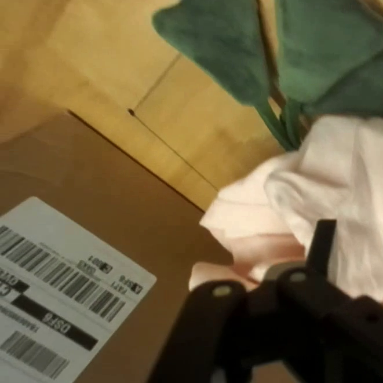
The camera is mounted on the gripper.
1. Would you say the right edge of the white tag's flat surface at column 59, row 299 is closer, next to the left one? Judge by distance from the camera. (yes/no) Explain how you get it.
Normal (right, down, forward): (0.36, -0.56, -0.75)
Result: No
